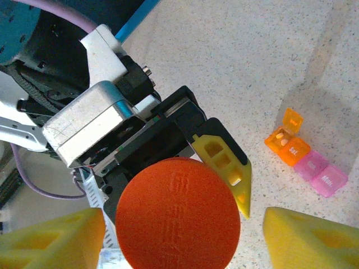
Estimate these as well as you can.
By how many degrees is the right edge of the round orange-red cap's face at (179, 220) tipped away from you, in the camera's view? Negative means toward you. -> -3
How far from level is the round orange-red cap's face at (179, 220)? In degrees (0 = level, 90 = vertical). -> 28 degrees
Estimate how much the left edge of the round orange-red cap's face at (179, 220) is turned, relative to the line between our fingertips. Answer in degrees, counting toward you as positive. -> -2
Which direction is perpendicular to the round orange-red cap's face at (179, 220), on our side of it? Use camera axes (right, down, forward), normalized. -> [-0.05, -0.18, -0.98]
